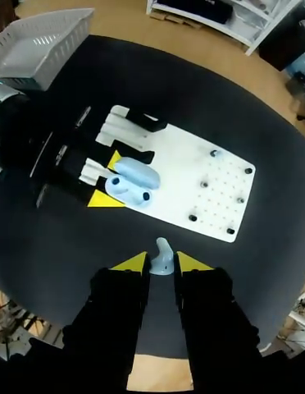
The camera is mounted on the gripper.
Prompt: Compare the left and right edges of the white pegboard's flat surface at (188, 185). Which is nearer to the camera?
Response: Left.

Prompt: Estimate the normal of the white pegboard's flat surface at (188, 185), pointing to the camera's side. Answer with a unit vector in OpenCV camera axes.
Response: (0.09, 0.00, -1.00)

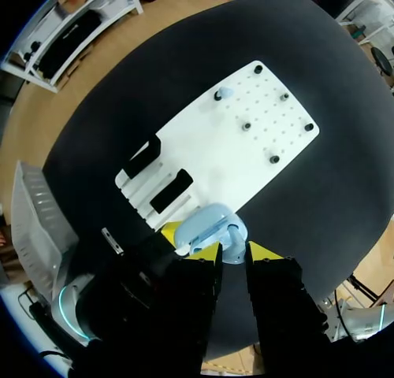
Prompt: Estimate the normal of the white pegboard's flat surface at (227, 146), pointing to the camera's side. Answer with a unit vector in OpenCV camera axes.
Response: (-0.10, 0.11, -0.99)

